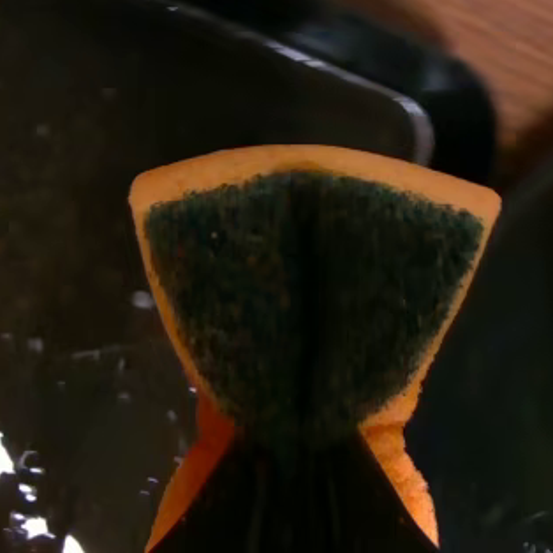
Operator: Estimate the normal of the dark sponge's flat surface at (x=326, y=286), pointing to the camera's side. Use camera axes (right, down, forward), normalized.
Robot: (0.07, 0.18, -0.98)
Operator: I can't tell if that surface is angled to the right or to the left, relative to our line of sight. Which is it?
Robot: right
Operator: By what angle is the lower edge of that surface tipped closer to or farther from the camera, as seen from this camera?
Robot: farther by 11°
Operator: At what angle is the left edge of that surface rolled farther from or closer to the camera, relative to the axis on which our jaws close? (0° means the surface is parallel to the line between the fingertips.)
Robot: closer by 6°
